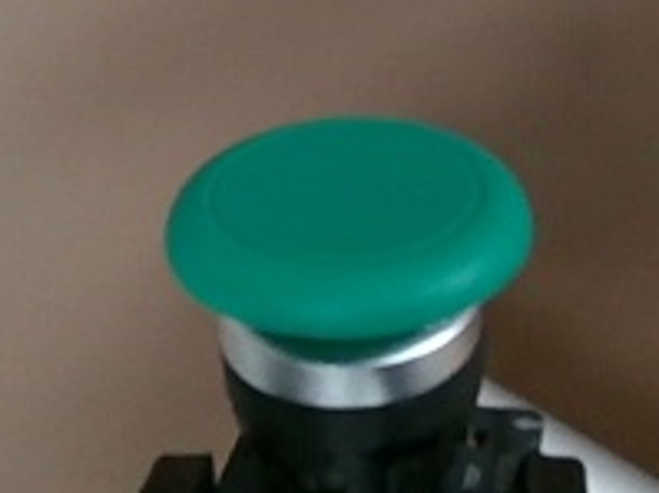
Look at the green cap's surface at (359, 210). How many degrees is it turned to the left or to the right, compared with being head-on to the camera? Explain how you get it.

Normal (right, down, forward): (-0.05, -0.74, -0.67)
Result: Left by 3°.

